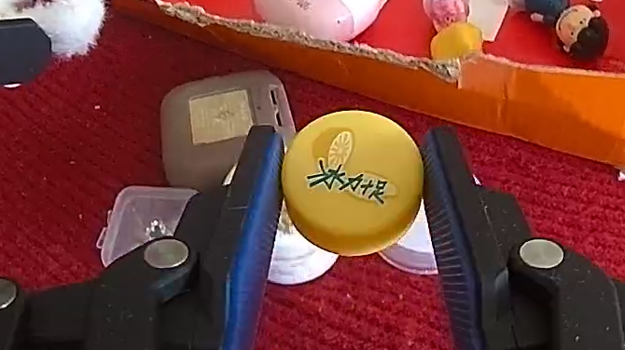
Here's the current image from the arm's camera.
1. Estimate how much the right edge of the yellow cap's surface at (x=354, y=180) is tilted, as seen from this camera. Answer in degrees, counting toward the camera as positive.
0
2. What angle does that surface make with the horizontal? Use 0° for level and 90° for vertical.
14 degrees.
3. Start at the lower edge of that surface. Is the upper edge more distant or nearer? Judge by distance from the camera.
More distant.
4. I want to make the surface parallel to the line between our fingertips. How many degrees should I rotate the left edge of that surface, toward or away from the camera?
Turn it toward the camera by 1 degree.
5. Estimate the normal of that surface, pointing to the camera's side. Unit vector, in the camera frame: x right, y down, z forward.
x=-0.07, y=-0.36, z=-0.93
